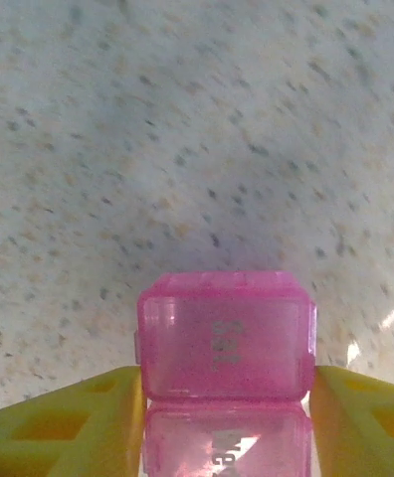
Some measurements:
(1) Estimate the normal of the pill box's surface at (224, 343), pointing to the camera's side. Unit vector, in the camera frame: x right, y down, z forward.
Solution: (-0.05, 0.00, -1.00)
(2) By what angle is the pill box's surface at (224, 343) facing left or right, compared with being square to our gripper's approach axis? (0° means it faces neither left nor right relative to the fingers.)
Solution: 2 degrees right.
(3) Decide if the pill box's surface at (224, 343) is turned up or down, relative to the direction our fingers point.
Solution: Up.
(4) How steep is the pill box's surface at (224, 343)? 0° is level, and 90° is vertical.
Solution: 8 degrees.
